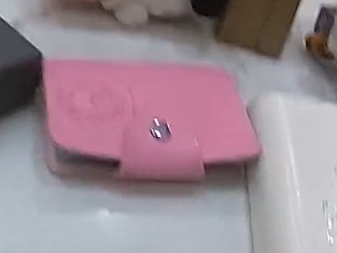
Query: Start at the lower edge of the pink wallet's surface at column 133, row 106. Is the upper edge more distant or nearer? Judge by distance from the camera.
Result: More distant.
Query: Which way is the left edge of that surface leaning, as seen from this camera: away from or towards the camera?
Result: Towards.
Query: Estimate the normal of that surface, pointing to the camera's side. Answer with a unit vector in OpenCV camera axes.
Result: [0.24, -0.72, -0.65]
